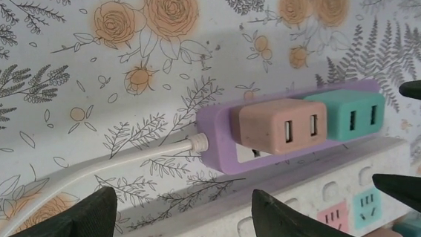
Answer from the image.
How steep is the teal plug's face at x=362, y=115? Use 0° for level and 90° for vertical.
4 degrees

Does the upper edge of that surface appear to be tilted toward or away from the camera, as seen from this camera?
toward

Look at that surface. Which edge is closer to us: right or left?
left

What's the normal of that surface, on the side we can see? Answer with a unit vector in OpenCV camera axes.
[0.45, 0.13, -0.88]

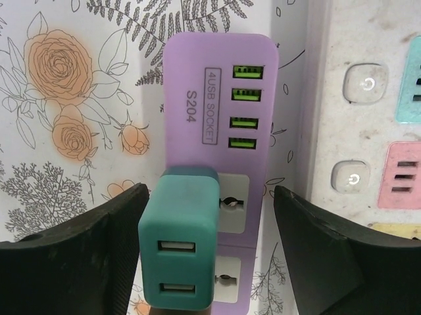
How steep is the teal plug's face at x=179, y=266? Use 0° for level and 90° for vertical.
2 degrees

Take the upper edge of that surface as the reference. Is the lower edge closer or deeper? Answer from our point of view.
deeper

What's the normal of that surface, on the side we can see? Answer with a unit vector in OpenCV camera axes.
[-0.05, 0.33, -0.94]

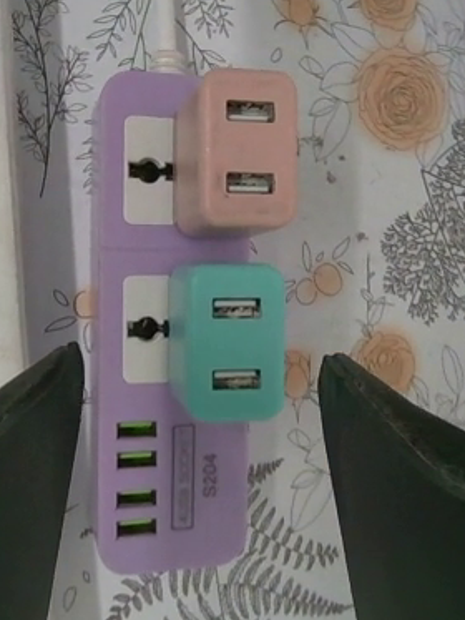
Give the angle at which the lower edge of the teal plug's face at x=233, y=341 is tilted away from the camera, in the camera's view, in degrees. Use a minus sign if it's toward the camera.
7

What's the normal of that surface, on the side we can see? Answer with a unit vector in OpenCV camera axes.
[0.21, 0.07, -0.98]

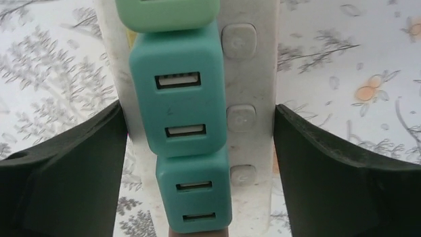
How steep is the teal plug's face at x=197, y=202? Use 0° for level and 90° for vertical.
1 degree

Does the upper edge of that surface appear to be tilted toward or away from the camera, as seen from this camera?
toward

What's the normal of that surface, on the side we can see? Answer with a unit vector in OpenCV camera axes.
[0.07, 0.58, -0.81]

